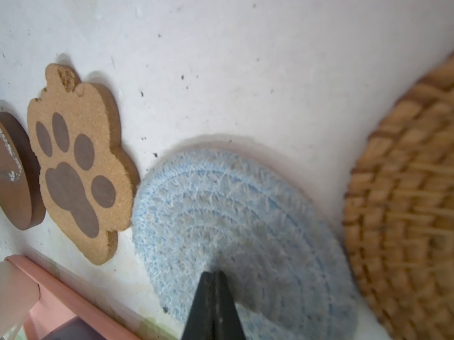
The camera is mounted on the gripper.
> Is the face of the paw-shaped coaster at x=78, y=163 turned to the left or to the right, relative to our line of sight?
to the left
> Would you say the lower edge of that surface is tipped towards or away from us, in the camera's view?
away from us
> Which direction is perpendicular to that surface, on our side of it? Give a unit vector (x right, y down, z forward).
x=-0.46, y=0.26, z=-0.85
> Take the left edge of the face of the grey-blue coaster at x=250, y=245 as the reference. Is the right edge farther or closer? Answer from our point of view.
closer
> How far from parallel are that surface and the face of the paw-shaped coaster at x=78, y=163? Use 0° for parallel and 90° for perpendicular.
2 degrees
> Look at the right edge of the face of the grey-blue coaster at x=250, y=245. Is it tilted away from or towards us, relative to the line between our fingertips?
towards us
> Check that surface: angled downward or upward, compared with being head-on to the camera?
downward
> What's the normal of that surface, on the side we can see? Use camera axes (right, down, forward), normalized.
x=-0.42, y=0.26, z=-0.87
